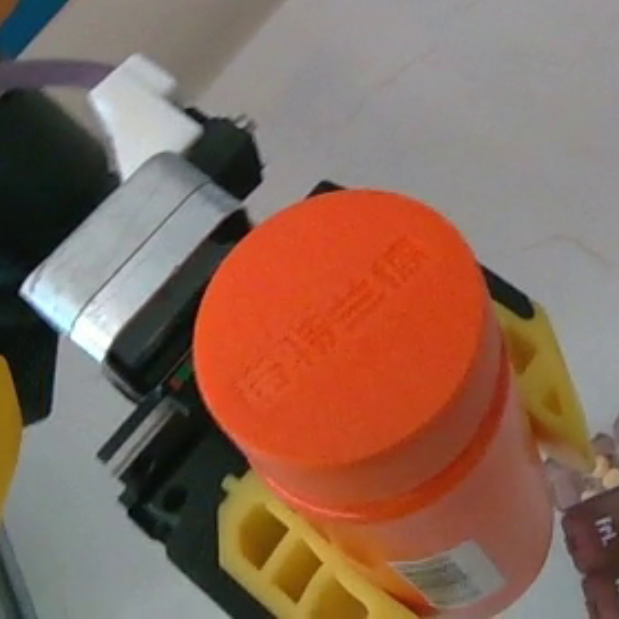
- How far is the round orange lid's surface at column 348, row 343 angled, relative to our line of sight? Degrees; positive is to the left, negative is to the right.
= 12
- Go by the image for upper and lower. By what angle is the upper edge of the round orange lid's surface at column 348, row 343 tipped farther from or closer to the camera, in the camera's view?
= 25° farther
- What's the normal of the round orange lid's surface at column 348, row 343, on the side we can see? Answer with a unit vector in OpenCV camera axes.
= [-0.22, -0.45, -0.87]
